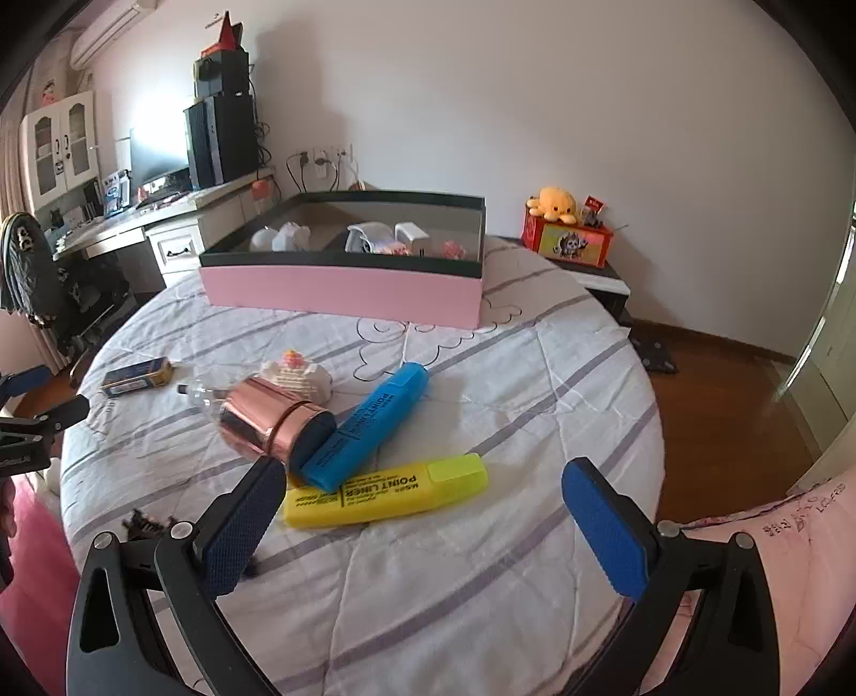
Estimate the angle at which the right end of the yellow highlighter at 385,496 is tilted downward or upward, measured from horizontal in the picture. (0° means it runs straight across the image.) Up by 12°
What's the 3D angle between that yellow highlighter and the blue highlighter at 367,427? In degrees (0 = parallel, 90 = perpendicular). 46°
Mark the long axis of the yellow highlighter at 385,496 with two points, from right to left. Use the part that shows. 486,470 and 282,514
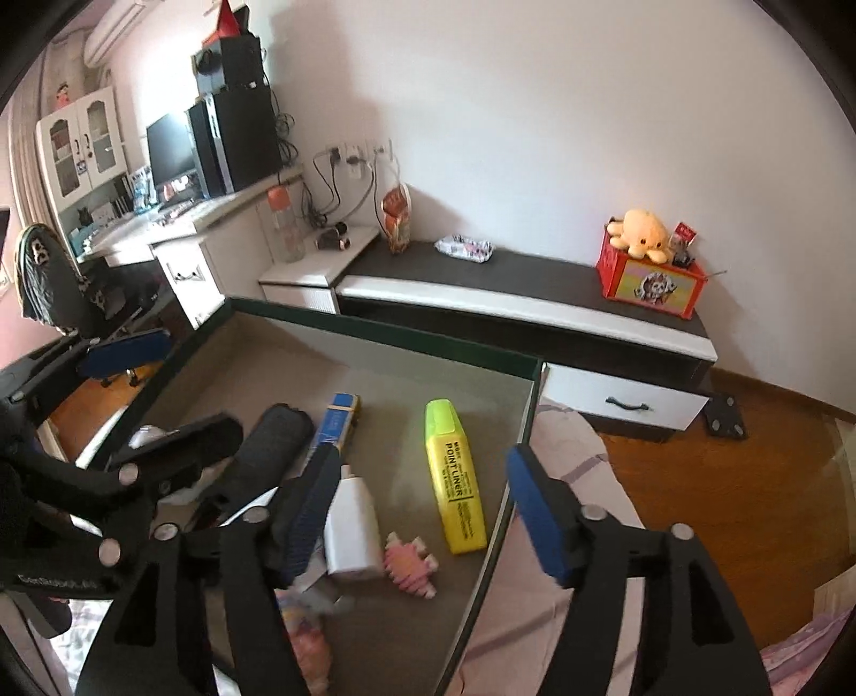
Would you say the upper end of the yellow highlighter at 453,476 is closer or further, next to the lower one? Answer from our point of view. Further
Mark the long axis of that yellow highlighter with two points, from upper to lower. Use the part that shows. 435,399 and 470,553
